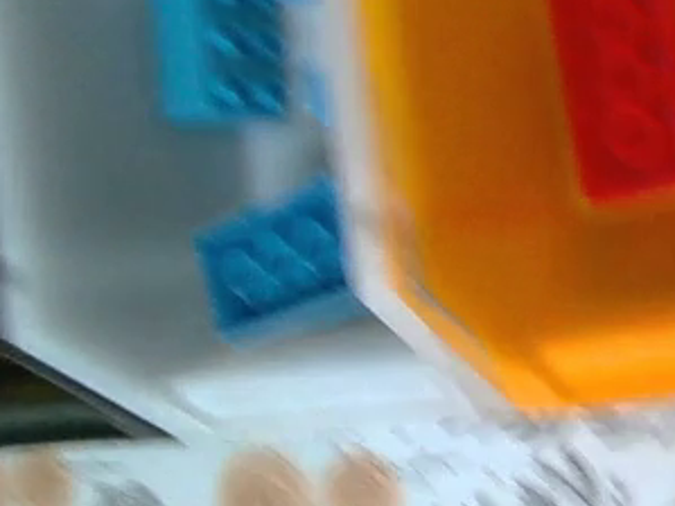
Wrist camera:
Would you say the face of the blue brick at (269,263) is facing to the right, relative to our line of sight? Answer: No
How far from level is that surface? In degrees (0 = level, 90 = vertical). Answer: 10°
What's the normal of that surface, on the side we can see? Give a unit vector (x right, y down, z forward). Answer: (-0.76, 0.14, -0.64)
